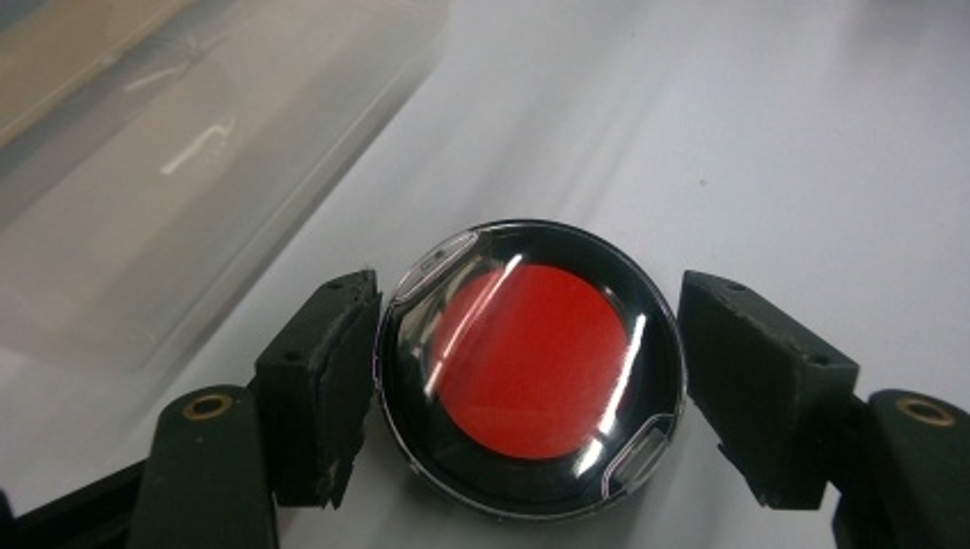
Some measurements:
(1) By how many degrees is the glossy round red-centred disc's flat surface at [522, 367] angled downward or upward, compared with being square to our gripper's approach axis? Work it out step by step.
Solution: Normal (right, down, forward): x=0.02, y=-0.44, z=-0.90
Fingers: x=0.00, y=-0.30, z=0.95
Result: up by 44°
